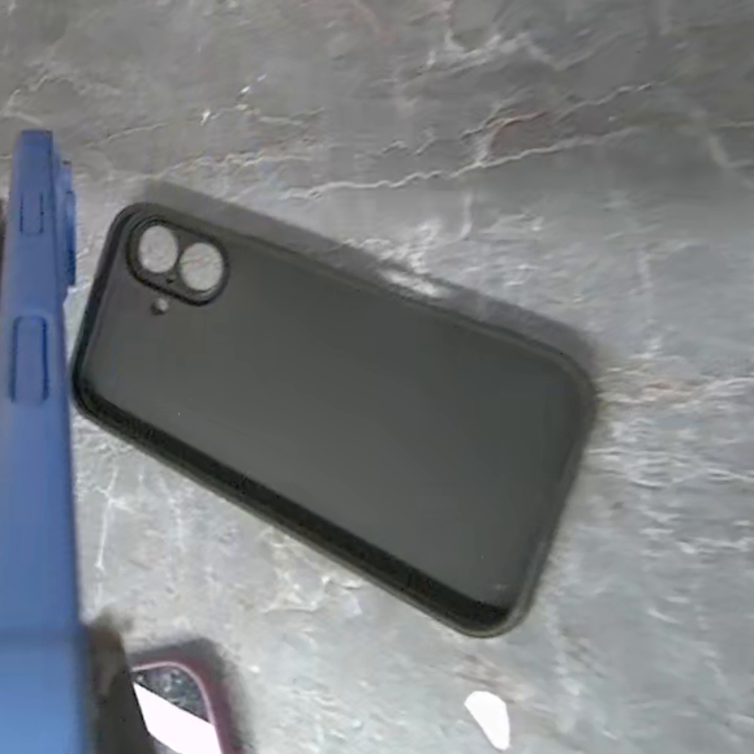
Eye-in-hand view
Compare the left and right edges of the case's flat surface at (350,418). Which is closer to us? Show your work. Normal (right, down, forward): x=-0.25, y=-0.02, z=-0.97
Result: Right.
